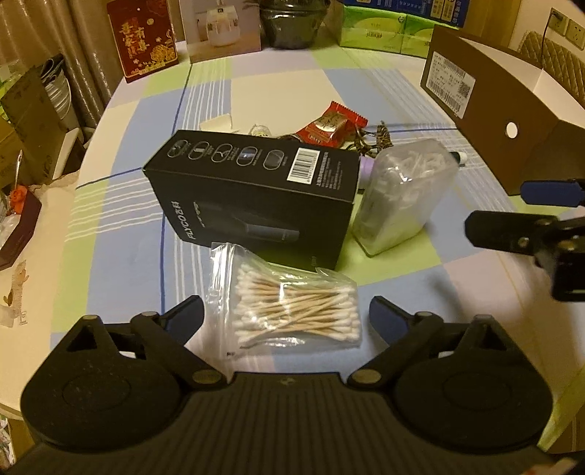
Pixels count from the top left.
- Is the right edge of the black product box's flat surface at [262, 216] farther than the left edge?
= no
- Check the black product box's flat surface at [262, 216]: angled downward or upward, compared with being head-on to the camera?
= downward
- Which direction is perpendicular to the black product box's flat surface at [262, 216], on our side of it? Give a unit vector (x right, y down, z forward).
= (-0.23, 0.78, -0.58)
